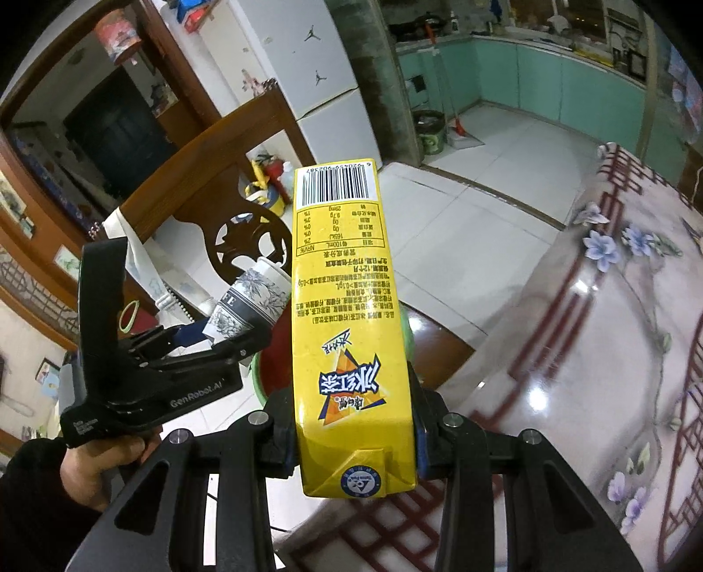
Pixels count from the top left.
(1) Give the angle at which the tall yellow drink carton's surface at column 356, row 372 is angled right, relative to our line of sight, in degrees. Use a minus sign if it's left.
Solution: 0
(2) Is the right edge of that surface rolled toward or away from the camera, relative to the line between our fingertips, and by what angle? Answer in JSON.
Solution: {"direction": "toward", "degrees": 1}
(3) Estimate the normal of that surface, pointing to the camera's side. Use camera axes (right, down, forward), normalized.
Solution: [-0.02, -0.35, -0.93]
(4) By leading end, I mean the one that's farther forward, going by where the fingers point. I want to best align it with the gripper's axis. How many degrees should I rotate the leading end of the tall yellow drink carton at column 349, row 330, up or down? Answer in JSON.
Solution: {"turn": "down", "degrees": 58}
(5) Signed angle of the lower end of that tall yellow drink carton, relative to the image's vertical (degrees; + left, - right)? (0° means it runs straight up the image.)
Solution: -4
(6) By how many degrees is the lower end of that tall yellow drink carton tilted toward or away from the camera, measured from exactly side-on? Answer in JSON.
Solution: {"direction": "toward", "degrees": 16}
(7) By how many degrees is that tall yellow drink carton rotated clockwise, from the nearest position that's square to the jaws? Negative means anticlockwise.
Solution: -5
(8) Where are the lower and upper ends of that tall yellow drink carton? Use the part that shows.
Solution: column 363, row 499 and column 337, row 160
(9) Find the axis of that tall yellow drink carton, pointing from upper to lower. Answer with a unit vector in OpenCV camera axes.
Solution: [0.08, 0.94, -0.34]
